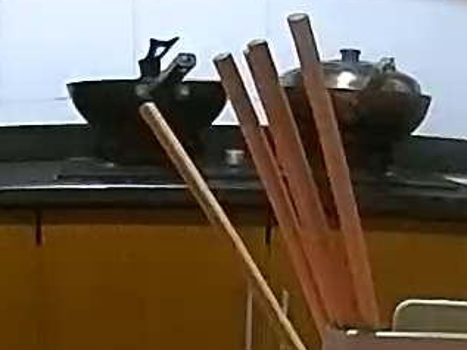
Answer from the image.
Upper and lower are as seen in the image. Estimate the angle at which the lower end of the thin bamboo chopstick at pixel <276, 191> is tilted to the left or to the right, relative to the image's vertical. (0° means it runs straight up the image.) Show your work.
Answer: Ends: lower <326, 331>; upper <222, 54>
Result: 21° right
